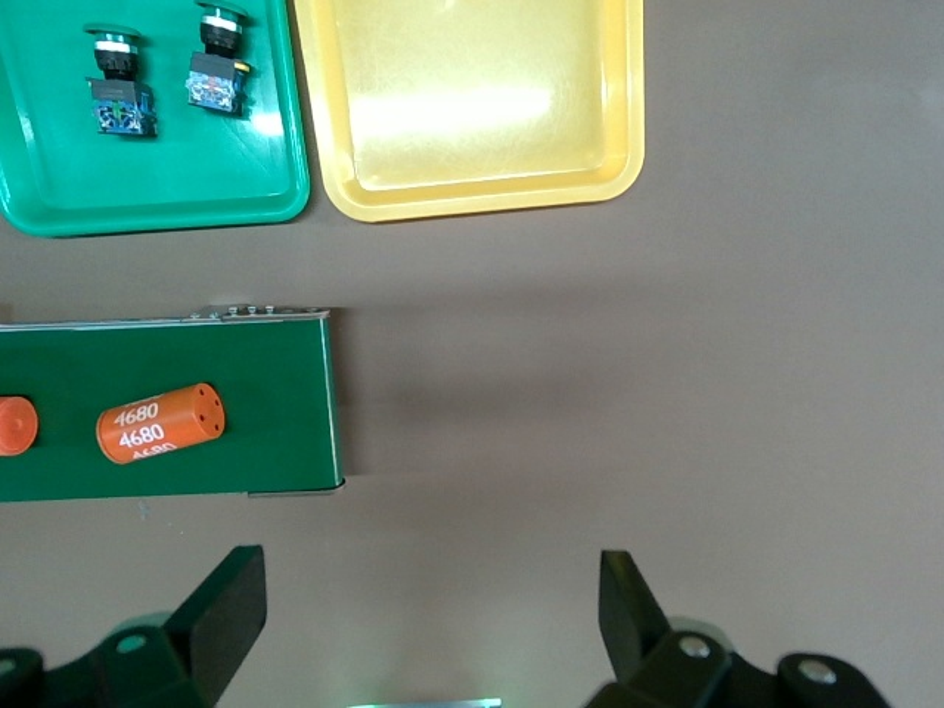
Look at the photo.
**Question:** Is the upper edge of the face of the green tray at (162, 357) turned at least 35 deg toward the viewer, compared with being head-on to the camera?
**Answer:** No

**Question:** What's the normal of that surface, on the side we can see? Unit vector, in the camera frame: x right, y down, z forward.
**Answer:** x=0.06, y=0.25, z=-0.97

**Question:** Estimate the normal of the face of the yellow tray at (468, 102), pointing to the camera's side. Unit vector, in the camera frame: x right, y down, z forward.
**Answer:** x=0.03, y=0.28, z=-0.96

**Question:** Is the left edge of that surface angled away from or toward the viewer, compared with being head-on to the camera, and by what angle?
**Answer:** 2 deg toward

